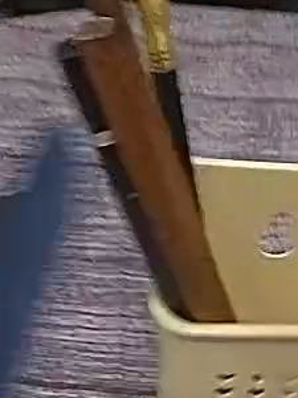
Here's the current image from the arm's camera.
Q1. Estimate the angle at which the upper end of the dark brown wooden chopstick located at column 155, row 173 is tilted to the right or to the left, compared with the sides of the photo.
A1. left by 21 deg

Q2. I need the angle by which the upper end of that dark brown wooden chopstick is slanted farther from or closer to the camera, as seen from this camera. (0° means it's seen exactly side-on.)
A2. closer by 40 deg

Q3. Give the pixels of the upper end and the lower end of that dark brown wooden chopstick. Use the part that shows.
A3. column 97, row 18 and column 217, row 325

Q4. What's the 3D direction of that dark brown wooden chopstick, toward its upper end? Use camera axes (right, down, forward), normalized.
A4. x=-0.28, y=-0.71, z=-0.64

